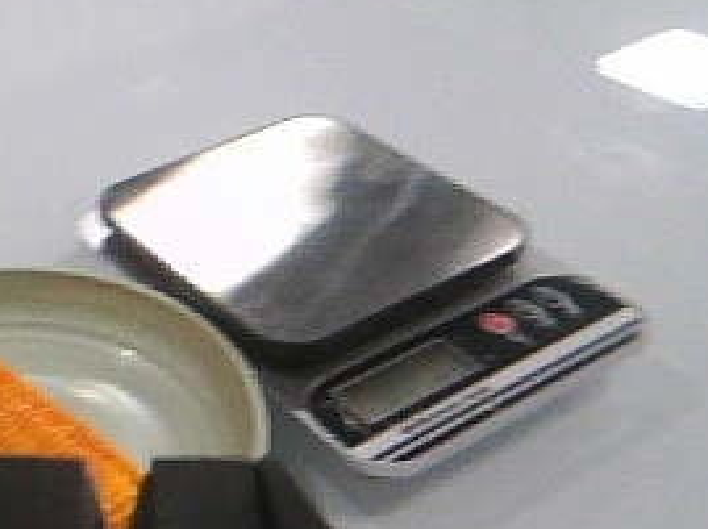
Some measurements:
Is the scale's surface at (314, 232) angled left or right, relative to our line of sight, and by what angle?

right by 4°

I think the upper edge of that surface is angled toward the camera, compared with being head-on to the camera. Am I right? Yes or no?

no

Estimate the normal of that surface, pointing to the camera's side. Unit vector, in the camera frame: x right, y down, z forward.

[0.06, -0.83, -0.56]

